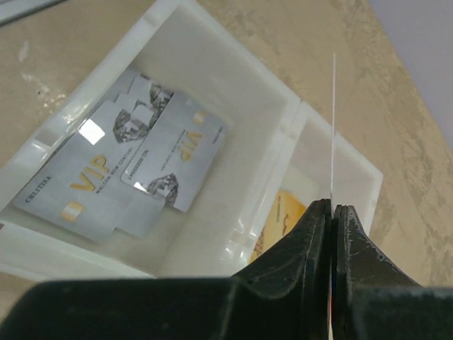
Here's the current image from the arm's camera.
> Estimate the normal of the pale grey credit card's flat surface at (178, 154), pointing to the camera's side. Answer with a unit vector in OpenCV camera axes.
x=0.50, y=-0.14, z=-0.85
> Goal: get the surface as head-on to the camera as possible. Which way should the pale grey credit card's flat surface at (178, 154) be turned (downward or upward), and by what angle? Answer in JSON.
{"turn": "down", "degrees": 10}
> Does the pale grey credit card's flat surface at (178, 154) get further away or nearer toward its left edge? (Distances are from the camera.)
nearer
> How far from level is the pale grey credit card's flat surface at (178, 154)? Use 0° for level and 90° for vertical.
1°
